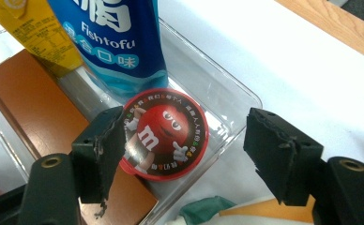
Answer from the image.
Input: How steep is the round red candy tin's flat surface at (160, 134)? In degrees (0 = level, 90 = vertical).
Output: 5 degrees
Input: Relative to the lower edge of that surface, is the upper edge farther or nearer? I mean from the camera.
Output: farther
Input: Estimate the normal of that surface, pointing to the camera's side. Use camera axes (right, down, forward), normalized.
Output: (0.00, -0.28, -0.96)
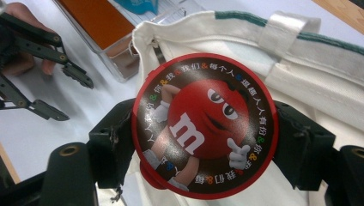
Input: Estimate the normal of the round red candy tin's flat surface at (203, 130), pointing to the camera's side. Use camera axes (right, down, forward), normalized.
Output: (-0.03, -0.15, -0.99)
